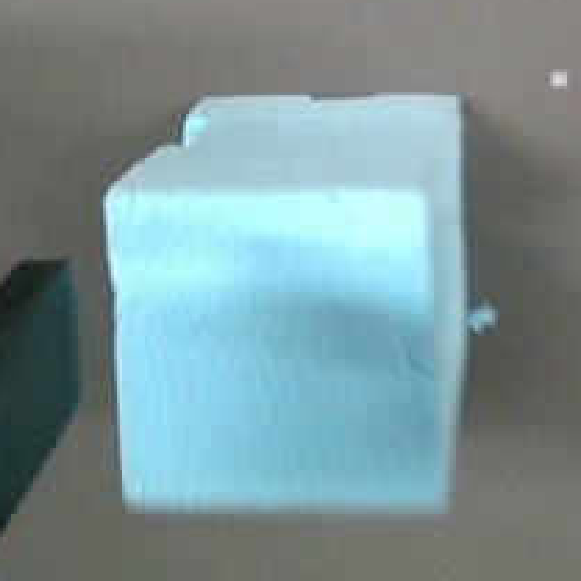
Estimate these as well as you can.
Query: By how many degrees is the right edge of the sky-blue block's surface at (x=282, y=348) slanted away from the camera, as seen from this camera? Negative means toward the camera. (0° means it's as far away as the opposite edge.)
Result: -11
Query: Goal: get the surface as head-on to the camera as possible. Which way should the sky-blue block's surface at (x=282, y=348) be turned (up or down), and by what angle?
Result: Turn it 26 deg up.
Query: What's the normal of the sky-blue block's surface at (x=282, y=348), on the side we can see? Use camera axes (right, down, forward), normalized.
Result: (-0.17, 0.40, -0.90)
